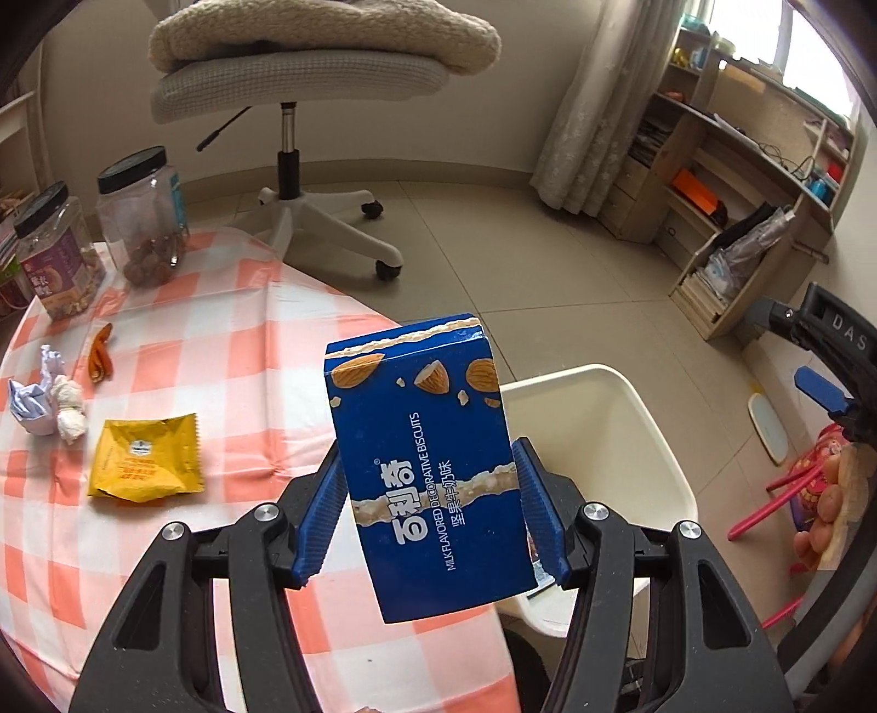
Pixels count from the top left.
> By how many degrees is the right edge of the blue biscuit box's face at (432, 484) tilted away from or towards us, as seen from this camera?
away by 2 degrees
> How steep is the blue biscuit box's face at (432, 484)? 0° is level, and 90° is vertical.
28 degrees
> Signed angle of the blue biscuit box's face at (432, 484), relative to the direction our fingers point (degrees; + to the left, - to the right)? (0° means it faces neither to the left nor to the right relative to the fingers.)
-2
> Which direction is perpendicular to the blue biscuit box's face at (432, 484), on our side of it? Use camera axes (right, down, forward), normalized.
x=0.06, y=-0.19, z=-0.98
